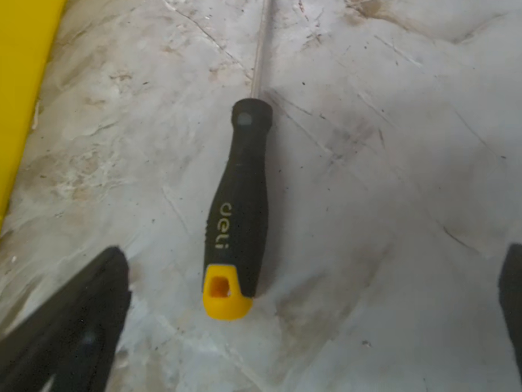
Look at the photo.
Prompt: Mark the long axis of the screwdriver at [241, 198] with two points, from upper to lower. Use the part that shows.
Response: [256, 97] and [223, 320]

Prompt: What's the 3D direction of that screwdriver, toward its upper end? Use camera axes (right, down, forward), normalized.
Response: [0.11, -0.95, 0.29]

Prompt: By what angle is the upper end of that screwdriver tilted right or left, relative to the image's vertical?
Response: Right by 8 deg

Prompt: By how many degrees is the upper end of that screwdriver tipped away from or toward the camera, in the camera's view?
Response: Away from the camera by 17 deg

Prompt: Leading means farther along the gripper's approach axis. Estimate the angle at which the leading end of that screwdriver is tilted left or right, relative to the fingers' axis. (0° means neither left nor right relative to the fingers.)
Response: Right by 3 deg

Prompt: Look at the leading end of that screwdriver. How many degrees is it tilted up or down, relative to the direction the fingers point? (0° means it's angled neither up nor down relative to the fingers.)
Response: Up by 26 deg

